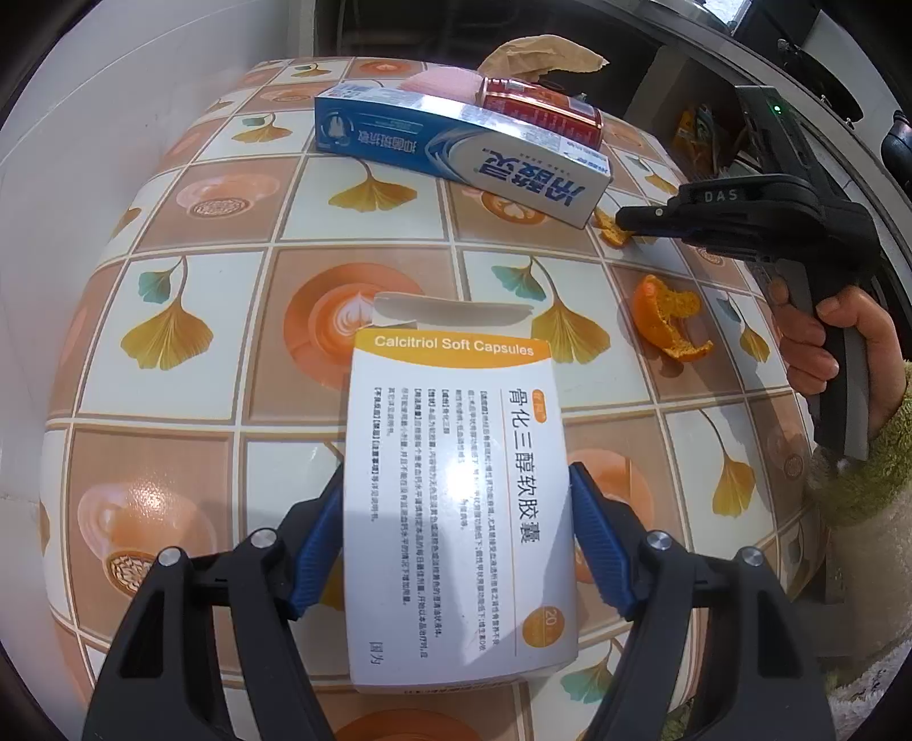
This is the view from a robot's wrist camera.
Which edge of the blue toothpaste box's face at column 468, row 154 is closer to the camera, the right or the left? The right edge.
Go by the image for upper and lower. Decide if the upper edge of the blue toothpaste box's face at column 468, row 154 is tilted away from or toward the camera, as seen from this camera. Toward the camera.
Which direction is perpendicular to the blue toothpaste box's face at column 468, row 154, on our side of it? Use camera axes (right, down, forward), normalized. (-0.25, 0.80, -0.55)
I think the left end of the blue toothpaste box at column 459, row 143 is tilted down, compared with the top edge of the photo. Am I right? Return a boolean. False
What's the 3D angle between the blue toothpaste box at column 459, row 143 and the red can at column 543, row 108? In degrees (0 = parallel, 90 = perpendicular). 9 degrees.
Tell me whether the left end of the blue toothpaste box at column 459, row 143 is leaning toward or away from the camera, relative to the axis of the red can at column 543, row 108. Away from the camera.
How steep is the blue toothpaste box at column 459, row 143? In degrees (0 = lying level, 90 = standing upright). 1 degree.
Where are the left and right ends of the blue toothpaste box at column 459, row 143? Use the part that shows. column 311, row 112 and column 600, row 201
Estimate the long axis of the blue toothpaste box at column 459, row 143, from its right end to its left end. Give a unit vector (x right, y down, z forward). (-0.94, -0.35, -0.07)
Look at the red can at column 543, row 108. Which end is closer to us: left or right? The left end.
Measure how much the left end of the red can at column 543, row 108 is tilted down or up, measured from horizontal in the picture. Up by 21 degrees.
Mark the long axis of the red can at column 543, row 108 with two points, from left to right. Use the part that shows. column 479, row 88 and column 605, row 135
